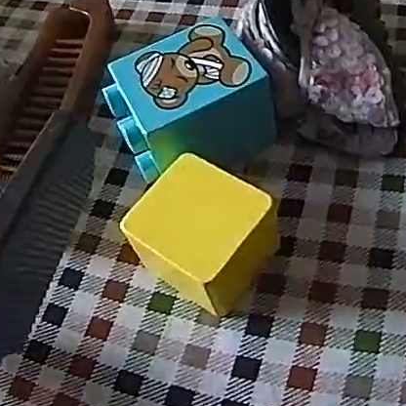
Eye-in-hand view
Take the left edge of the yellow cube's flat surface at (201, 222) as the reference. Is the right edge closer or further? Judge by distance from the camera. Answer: Closer.
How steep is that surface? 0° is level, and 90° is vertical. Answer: 0°.
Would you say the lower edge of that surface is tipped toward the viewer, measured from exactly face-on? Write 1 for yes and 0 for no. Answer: 1
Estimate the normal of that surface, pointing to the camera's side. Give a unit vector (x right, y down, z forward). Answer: (-0.17, -0.50, -0.85)
